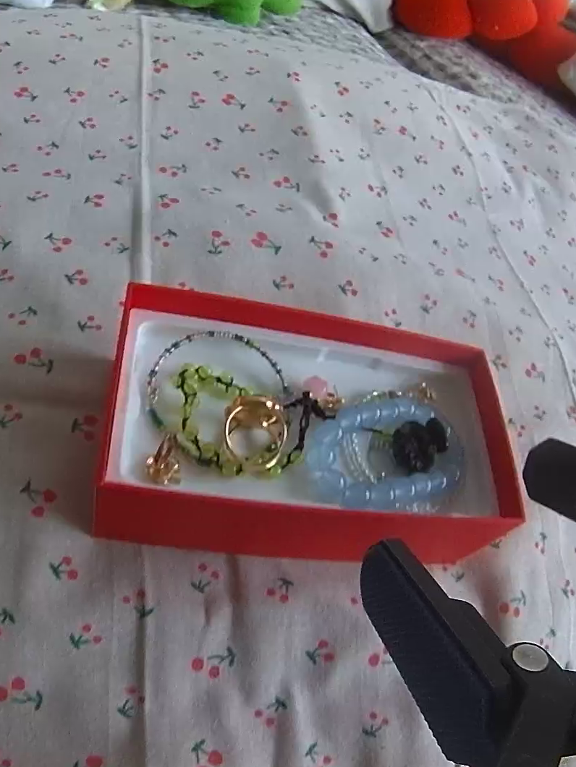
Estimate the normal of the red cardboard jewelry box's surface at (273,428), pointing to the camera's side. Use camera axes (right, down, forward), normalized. [0.32, -0.48, -0.82]
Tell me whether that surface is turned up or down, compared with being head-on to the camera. Up.
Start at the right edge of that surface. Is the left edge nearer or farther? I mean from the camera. Nearer.
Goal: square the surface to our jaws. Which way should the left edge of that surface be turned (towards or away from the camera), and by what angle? Turn it away from the camera by 4 deg.
